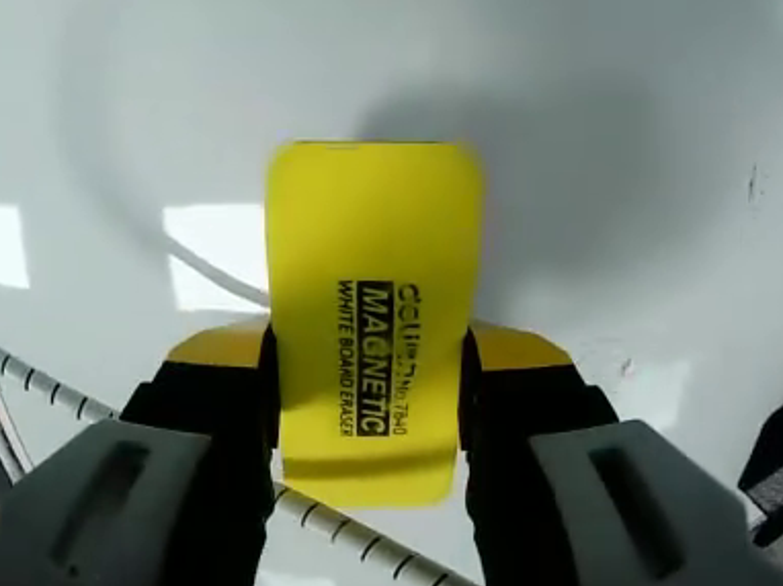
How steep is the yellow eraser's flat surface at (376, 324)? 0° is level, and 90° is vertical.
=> 5°
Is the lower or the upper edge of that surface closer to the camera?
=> upper
